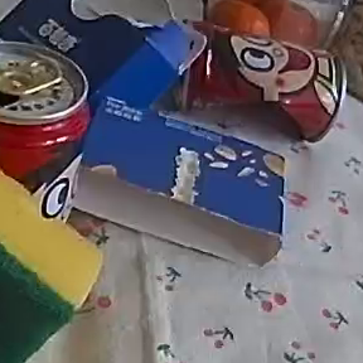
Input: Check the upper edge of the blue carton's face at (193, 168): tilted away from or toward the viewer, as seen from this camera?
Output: away
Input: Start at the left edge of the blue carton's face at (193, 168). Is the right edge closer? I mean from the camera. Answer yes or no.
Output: no
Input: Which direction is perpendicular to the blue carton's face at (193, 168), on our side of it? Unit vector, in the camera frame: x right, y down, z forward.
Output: x=0.28, y=-0.75, z=-0.60
